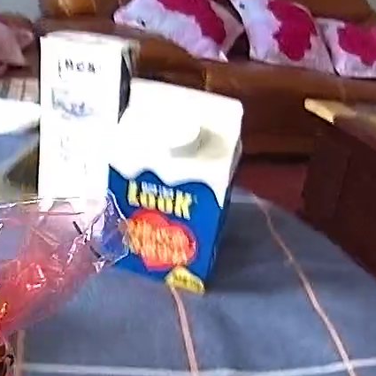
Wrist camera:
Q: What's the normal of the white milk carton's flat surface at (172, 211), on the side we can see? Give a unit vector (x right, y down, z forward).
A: (-0.20, 0.32, -0.93)
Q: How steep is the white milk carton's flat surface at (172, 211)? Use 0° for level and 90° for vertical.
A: 87 degrees
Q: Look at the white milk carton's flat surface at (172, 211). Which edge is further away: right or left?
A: The left edge
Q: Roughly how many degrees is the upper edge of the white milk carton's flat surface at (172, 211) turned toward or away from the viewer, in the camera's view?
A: 22 degrees toward the viewer
